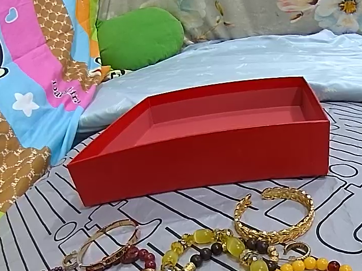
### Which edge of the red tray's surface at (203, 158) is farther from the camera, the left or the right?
the left edge

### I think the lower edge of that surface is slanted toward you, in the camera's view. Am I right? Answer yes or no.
no

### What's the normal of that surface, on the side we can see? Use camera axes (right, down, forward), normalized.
[-0.22, 0.39, -0.90]

